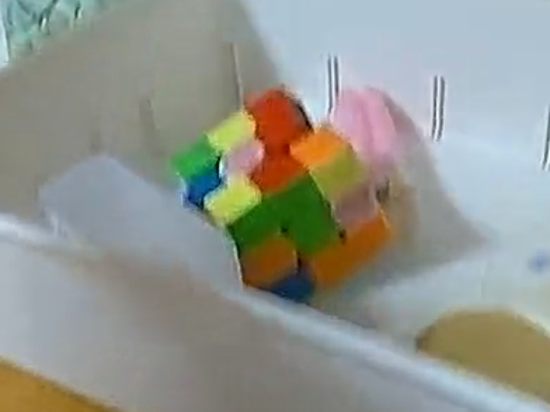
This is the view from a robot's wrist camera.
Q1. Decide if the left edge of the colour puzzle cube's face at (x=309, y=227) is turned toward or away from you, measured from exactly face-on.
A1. toward me

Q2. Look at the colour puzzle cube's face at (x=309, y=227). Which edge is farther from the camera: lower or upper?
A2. the lower edge

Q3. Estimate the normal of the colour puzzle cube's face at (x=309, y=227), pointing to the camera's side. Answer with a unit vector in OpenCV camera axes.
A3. [0.45, 0.45, -0.77]

